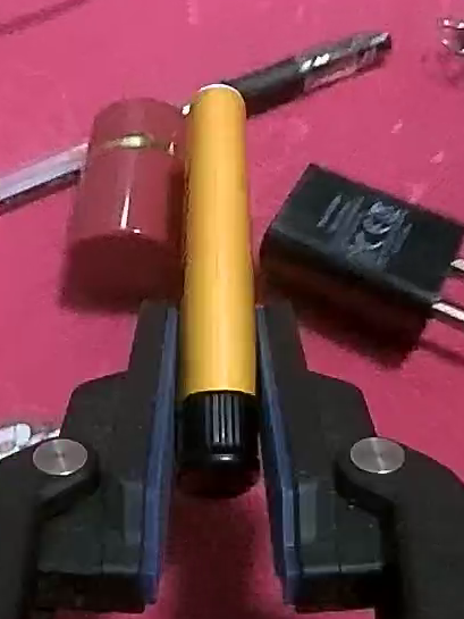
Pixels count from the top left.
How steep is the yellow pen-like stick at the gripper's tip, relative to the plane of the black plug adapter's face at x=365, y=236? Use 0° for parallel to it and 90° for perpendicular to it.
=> 0°
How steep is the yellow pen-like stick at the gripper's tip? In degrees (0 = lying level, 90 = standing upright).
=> 1°
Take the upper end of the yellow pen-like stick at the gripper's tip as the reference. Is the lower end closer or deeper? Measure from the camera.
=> Closer
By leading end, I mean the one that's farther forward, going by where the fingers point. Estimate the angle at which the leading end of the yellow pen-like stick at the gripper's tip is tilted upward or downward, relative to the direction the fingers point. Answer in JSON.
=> {"direction": "up", "degrees": 33}
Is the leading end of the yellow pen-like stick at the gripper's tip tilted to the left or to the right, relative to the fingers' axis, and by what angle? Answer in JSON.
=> {"direction": "none", "degrees": 0}
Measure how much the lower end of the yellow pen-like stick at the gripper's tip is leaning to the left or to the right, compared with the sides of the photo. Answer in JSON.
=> {"direction": "none", "degrees": 0}
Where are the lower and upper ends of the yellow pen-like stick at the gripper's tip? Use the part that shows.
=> x=217, y=495 and x=214, y=85
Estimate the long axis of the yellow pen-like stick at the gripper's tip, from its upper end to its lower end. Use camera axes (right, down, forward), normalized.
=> (0.02, 0.88, -0.48)
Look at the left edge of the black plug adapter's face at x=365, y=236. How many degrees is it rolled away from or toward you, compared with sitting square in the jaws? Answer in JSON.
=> {"direction": "away", "degrees": 3}
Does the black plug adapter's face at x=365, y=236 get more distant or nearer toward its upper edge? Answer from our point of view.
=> More distant
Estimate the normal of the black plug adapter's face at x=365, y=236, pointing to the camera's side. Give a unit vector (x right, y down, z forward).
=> (0.00, -0.49, -0.87)
